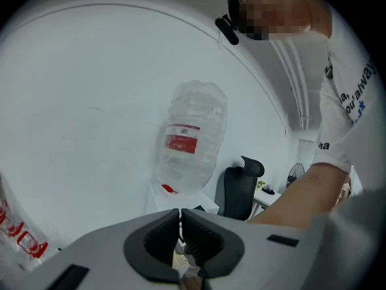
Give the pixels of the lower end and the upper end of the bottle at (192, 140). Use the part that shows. (180, 194) and (204, 81)
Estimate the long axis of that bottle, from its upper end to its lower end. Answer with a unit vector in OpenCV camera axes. x=-0.21, y=0.98, z=-0.01
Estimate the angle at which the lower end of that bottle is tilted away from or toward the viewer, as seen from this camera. toward the viewer by 4 deg
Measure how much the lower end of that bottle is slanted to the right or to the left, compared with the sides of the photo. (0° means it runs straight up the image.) to the left by 12 deg
